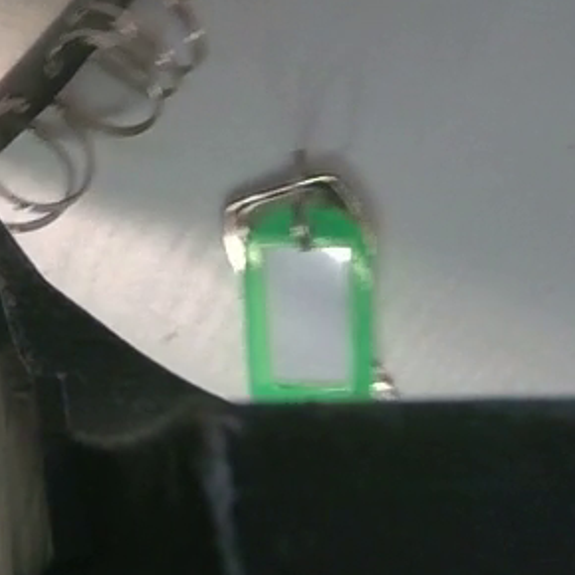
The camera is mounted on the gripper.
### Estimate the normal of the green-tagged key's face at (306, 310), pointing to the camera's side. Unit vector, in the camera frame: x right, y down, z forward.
[-0.03, 0.49, -0.87]

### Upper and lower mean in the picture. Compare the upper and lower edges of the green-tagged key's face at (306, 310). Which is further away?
Lower

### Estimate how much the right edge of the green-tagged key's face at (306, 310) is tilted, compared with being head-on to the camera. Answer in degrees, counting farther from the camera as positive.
-1

